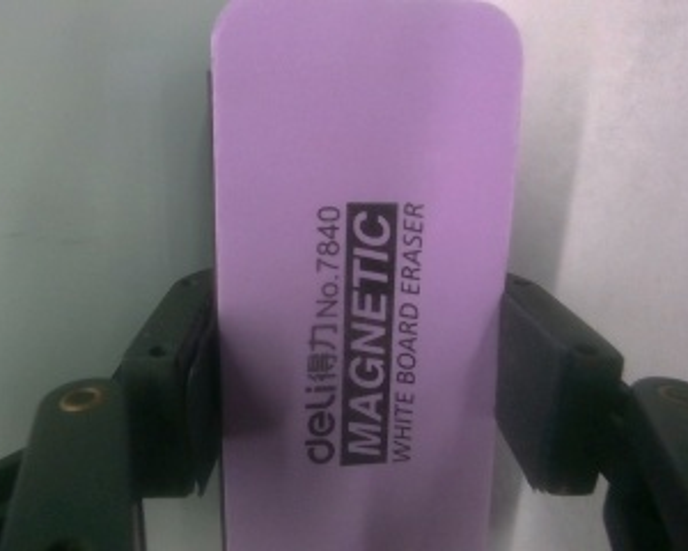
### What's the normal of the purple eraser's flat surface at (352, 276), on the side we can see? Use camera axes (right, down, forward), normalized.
[0.18, 0.10, -0.98]

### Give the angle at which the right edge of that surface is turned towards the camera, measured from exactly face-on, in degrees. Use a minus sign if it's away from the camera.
-11

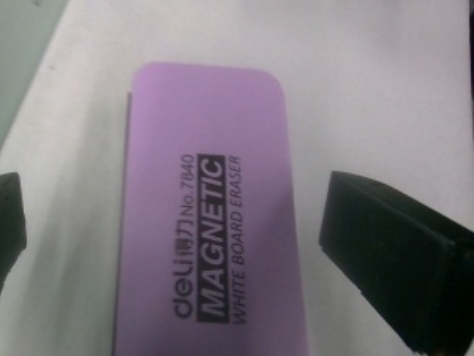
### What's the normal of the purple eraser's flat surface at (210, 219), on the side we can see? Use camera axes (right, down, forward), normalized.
[0.32, -0.27, -0.91]

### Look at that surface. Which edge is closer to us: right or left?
the left edge

